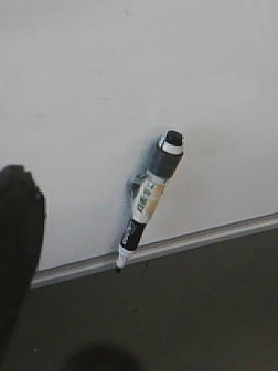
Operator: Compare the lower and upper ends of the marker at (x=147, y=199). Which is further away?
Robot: Lower
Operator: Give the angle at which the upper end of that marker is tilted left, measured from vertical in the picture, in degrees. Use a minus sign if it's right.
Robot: -22
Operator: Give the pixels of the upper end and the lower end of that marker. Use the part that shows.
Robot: (x=175, y=131) and (x=117, y=272)
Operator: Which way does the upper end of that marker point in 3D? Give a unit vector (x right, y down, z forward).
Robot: x=0.31, y=-0.78, z=-0.54
